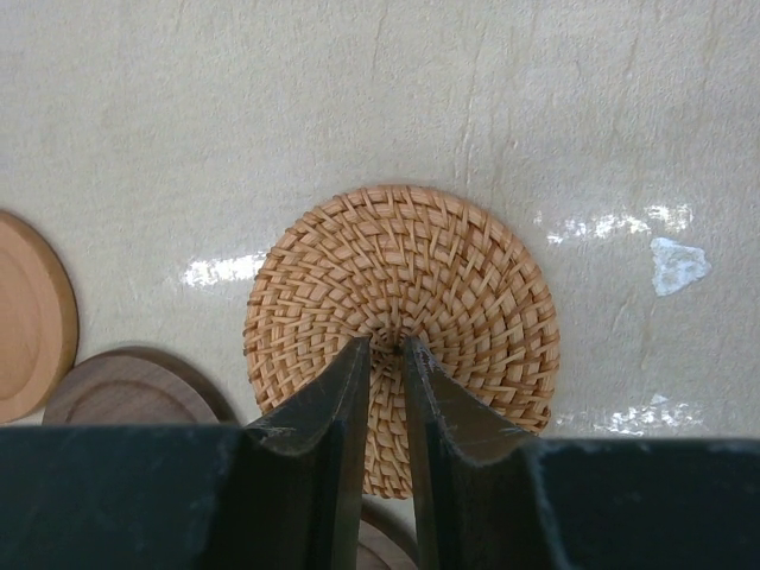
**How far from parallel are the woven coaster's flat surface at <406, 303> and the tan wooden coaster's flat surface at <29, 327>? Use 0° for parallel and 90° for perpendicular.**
2 degrees

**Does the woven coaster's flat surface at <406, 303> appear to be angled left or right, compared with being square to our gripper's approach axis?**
left

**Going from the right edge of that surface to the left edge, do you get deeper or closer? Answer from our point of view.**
deeper

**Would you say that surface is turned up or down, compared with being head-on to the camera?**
down

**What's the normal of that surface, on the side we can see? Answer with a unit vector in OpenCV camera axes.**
x=-0.22, y=0.11, z=-0.97

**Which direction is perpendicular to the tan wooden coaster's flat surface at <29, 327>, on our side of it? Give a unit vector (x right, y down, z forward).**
x=-0.26, y=0.11, z=-0.96

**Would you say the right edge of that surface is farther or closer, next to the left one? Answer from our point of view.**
closer

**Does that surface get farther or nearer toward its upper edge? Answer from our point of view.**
nearer

